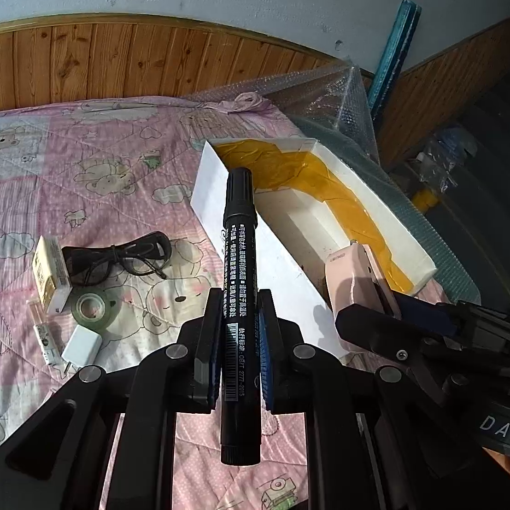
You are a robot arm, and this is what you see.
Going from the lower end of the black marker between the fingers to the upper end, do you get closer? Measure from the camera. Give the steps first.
Ends: upper x=239, y=167; lower x=242, y=465
Axis, lower to upper (right, down, forward): x=-0.04, y=-0.88, z=0.47
Result: nope

